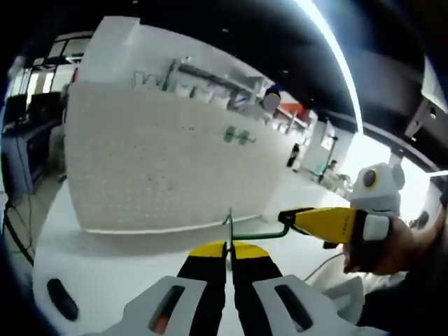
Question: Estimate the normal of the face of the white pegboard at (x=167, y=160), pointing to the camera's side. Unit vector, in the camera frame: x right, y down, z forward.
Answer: [0.51, 0.42, -0.75]

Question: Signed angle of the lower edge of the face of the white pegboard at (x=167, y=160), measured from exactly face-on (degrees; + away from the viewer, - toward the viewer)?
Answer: 23

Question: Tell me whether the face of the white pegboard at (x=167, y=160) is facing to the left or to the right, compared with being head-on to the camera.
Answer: right

